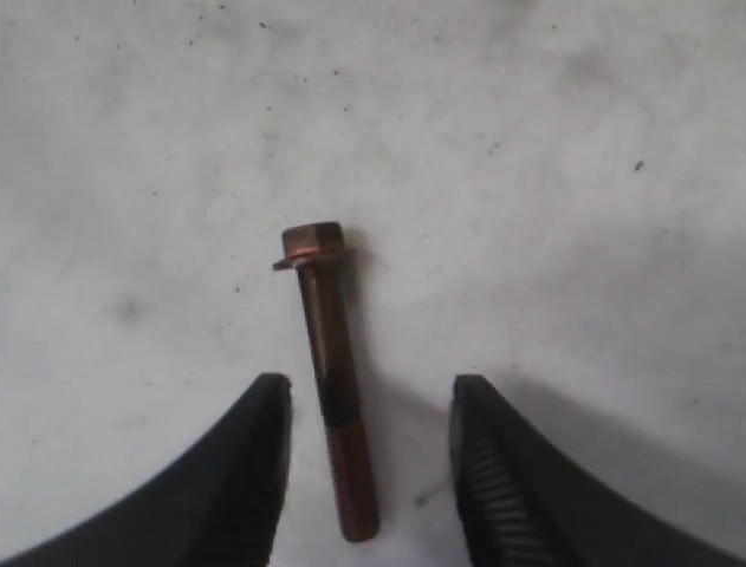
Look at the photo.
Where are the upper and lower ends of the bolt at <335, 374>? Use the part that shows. <309, 224> and <363, 541>
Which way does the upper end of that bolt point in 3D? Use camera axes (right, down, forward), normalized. (-0.17, -0.98, -0.06)
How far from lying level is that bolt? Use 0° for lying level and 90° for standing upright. 6 deg
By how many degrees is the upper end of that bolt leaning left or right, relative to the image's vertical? 10 deg left
